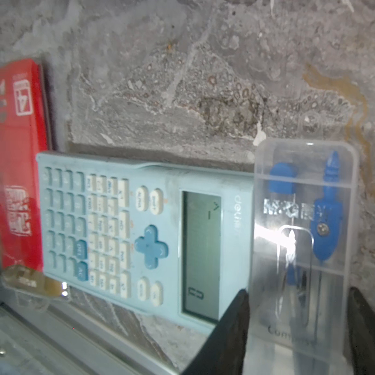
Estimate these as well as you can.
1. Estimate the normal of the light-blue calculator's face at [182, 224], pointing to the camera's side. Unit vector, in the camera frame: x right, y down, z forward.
x=-0.70, y=0.12, z=-0.70
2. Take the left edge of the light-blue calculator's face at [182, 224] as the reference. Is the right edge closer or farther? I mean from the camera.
closer
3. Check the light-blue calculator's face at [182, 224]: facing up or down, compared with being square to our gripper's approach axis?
up
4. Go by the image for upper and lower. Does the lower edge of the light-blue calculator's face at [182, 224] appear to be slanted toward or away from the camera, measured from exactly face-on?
away from the camera
